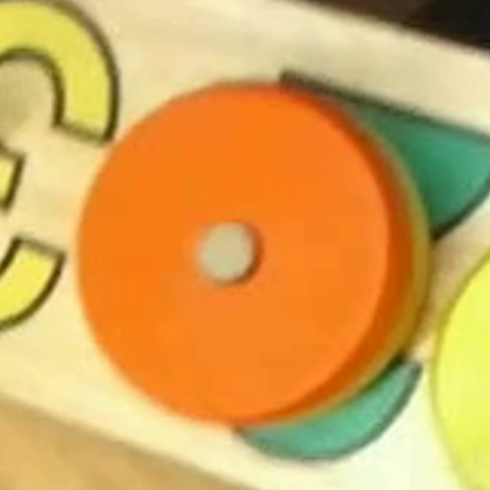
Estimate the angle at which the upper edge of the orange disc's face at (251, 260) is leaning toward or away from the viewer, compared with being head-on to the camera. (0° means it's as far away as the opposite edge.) Away by 1 degree.
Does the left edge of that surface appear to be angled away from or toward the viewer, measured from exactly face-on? Away.
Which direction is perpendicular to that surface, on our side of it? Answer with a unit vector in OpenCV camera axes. x=-0.28, y=-0.02, z=-0.96
